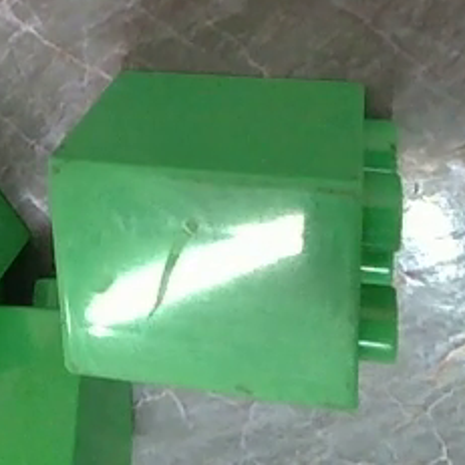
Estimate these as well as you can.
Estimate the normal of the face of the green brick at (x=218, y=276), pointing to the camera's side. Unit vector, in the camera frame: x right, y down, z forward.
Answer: (-0.18, 0.50, -0.84)
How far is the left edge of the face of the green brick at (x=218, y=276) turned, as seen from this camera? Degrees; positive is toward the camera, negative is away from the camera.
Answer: -14
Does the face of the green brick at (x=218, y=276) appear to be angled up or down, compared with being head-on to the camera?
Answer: down
